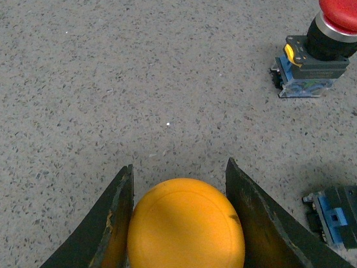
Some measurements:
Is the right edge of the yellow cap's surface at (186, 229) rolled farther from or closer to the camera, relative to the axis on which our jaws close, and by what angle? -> 6° closer
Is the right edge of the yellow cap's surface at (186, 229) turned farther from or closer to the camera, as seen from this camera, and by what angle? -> 2° farther
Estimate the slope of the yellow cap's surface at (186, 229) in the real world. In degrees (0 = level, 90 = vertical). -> 5°
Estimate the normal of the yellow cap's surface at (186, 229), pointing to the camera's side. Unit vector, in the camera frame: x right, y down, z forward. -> (0.01, -0.46, -0.89)
